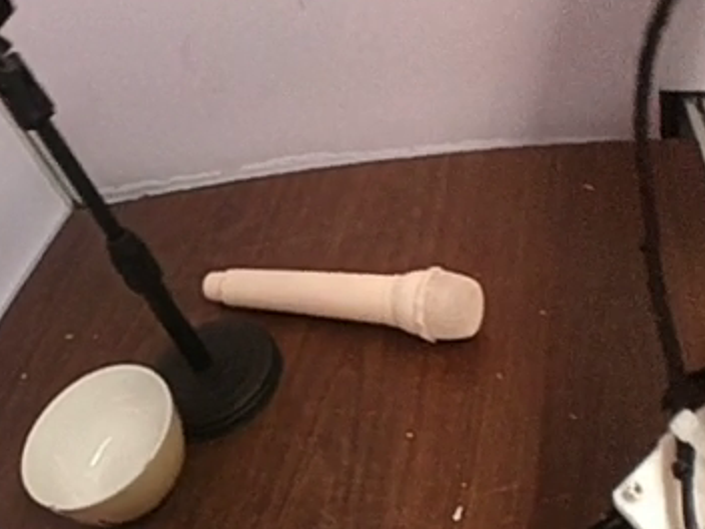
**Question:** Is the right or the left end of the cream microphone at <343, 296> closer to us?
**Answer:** right

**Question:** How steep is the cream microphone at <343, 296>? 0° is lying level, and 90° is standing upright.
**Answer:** 4 degrees

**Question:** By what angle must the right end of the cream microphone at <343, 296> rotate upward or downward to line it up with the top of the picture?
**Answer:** turn it up by 5 degrees

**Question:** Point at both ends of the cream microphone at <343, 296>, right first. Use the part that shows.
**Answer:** <483, 311> and <203, 285>

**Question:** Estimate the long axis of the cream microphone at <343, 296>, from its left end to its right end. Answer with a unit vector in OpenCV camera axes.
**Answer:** [0.84, 0.04, -0.54]

